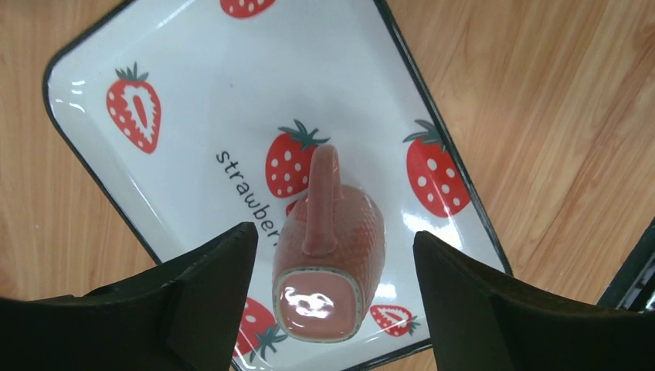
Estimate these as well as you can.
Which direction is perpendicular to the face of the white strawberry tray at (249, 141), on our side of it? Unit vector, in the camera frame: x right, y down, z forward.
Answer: x=-0.11, y=0.28, z=-0.95
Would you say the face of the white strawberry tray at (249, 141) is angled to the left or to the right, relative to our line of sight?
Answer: to the left
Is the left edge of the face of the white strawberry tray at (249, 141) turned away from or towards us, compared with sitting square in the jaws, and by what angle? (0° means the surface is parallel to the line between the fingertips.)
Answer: away from us by 5 degrees
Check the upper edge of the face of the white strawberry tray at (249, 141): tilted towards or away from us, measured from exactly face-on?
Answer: towards us
